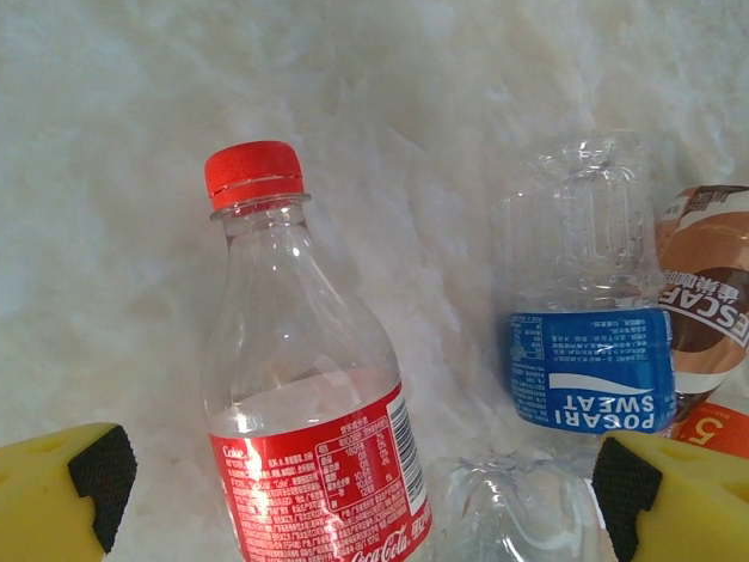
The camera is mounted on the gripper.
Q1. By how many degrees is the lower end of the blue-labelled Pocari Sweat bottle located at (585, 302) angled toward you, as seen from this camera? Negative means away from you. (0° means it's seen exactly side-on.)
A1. 6

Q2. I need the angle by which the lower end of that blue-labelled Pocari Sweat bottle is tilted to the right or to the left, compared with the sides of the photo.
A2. right by 4°

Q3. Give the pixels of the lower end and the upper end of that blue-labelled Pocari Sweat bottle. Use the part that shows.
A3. (598, 477) and (572, 136)

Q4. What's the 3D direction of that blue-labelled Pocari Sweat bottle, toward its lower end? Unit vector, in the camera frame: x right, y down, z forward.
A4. [0.00, 0.99, -0.16]

